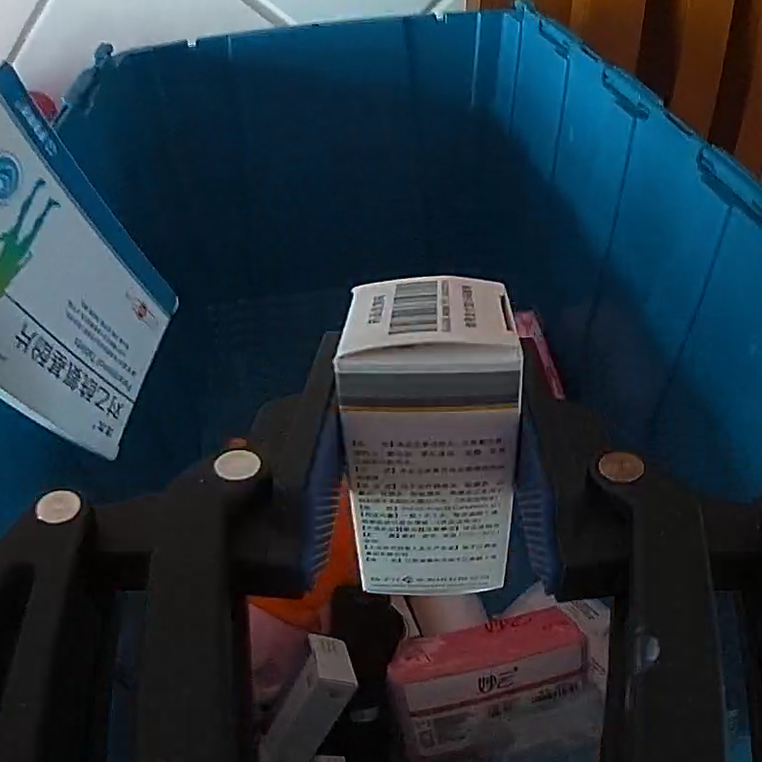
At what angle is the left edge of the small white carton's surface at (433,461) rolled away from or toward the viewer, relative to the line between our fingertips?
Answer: 1° toward the viewer
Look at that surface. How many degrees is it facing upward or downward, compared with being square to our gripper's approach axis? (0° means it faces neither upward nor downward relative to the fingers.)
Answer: 3° downward
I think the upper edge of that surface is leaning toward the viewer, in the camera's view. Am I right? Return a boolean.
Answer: true
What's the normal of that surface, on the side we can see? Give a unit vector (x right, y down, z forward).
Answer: x=-0.05, y=0.57, z=-0.82
